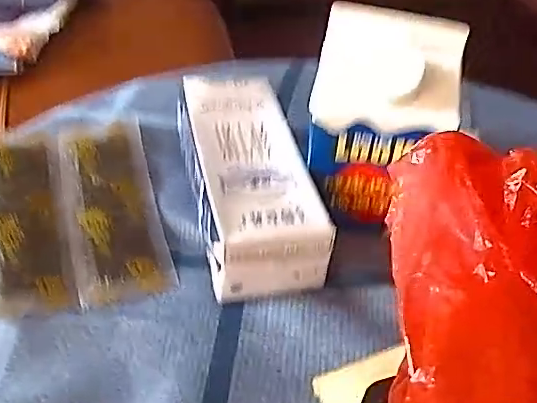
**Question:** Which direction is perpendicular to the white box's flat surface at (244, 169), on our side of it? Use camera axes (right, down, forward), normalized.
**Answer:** x=0.11, y=-0.73, z=-0.67

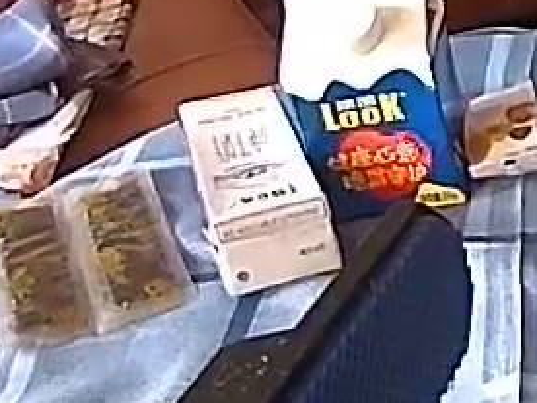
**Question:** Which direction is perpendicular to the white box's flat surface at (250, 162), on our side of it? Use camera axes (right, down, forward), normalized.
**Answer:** x=-0.22, y=-0.85, z=-0.48

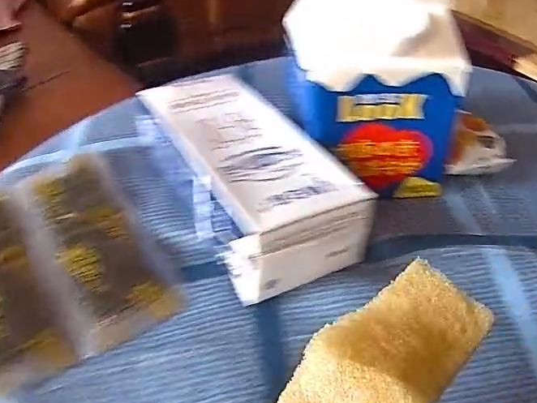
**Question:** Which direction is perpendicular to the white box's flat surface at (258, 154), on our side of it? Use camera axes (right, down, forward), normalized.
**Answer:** x=0.03, y=-0.78, z=-0.63

